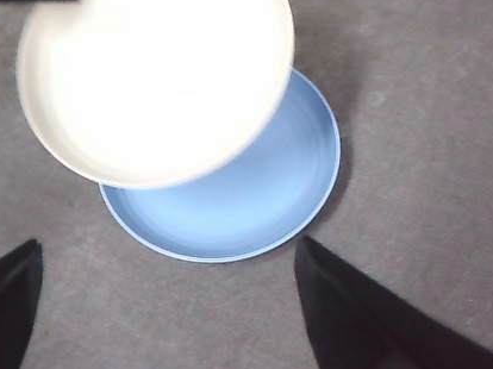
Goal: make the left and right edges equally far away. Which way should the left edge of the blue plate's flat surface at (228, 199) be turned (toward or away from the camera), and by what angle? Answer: turn it 5 degrees toward the camera
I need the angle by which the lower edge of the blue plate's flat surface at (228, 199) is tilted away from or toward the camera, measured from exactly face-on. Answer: 25 degrees toward
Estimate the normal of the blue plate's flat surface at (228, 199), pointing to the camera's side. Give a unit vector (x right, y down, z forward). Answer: x=-0.06, y=-0.44, z=-0.90
